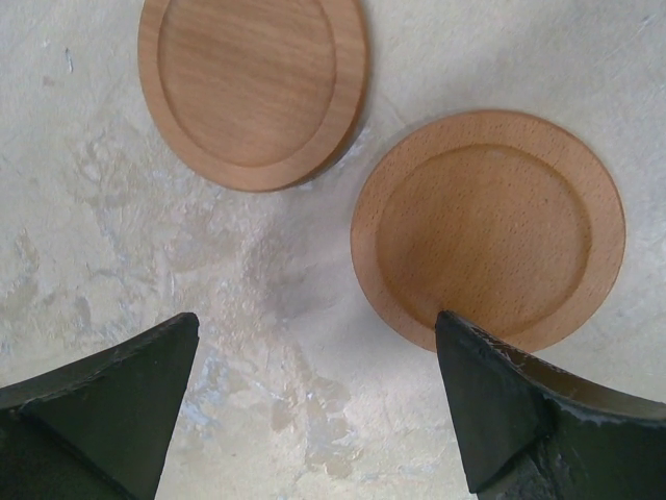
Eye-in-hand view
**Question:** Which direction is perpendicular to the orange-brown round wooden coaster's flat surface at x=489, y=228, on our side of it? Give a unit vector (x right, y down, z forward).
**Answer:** x=-0.28, y=0.29, z=-0.92

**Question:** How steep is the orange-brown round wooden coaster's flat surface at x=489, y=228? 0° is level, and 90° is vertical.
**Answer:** 2 degrees

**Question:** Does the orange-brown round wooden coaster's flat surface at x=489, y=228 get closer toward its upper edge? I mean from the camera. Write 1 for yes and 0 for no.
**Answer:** 1

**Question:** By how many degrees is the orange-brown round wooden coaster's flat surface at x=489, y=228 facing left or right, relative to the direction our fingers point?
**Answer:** Left by 18 degrees

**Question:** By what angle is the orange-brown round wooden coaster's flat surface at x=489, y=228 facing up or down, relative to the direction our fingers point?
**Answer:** Up by 30 degrees

